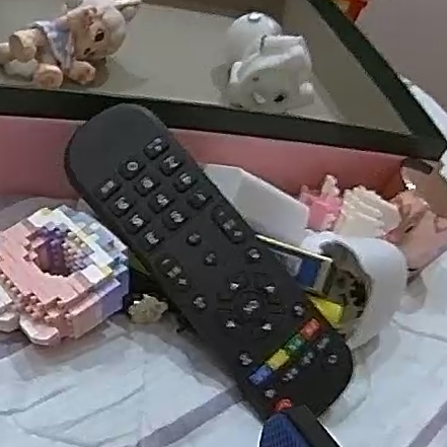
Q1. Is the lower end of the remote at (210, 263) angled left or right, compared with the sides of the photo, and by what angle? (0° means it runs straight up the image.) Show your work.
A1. Ends: lower (323, 411); upper (89, 119)
Result: 39 degrees right

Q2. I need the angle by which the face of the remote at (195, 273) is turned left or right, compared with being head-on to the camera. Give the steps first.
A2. Normal (right, down, forward): (0.17, -0.17, -0.97)
Result: 7 degrees right

